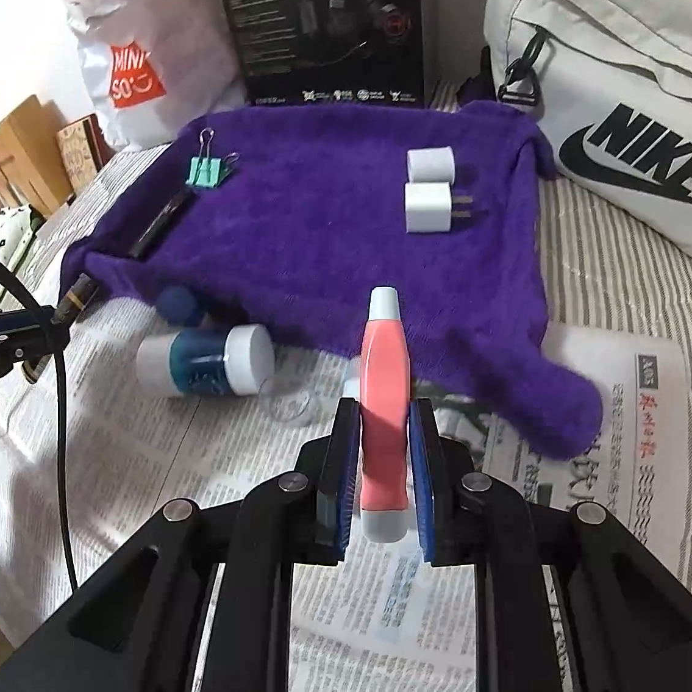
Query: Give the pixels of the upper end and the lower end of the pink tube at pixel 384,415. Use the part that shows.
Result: 384,287 and 384,542
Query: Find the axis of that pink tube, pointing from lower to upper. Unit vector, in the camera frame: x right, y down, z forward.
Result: x=0.04, y=-0.95, z=0.30
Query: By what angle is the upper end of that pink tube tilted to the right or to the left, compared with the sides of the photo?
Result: 0°
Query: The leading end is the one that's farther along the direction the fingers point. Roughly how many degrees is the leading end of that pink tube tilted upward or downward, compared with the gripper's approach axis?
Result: 53° upward
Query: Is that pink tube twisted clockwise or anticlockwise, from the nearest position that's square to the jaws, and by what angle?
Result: 0°
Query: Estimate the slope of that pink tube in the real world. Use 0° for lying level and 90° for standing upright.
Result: 10°
